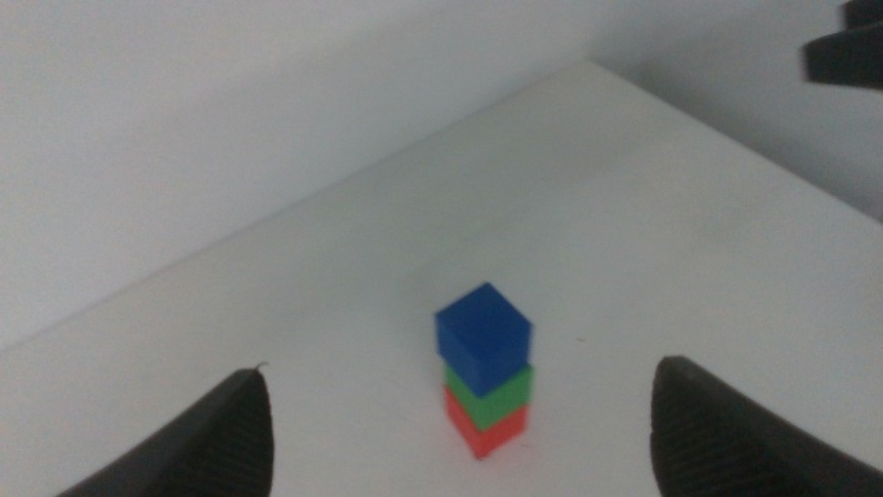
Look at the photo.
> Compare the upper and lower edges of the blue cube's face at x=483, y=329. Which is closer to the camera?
the lower edge
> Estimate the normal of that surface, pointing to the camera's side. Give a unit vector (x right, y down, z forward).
x=-0.07, y=-0.59, z=-0.80
